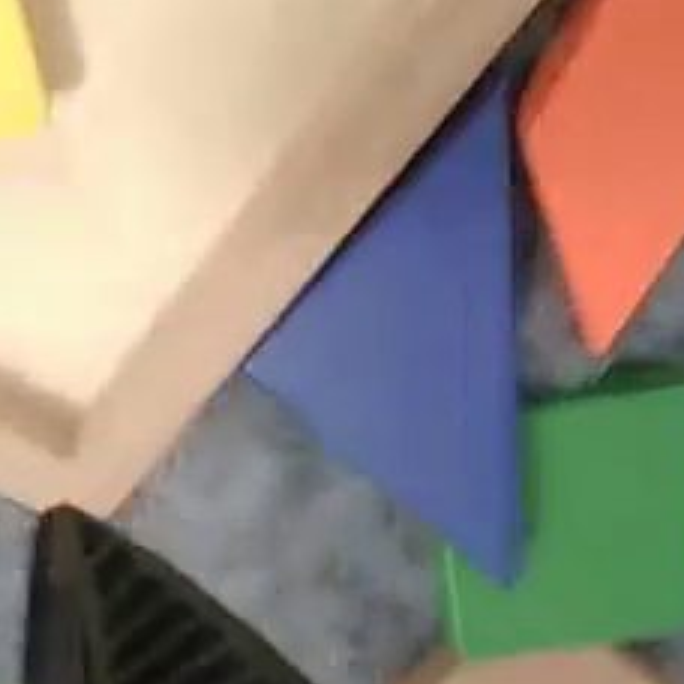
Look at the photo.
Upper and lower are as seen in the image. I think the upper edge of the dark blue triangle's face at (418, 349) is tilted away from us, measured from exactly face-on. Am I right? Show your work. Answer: Normal (right, down, forward): (0.02, 0.32, -0.95)
Result: no
